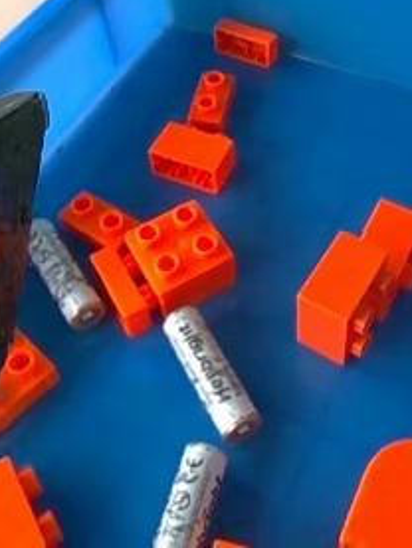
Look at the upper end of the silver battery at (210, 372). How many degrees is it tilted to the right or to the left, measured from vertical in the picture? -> Left by 30°
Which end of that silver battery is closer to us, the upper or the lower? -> Lower
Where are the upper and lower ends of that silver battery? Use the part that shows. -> (175, 310) and (248, 437)
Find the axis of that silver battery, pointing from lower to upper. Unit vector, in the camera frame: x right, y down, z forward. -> [-0.47, -0.73, 0.50]
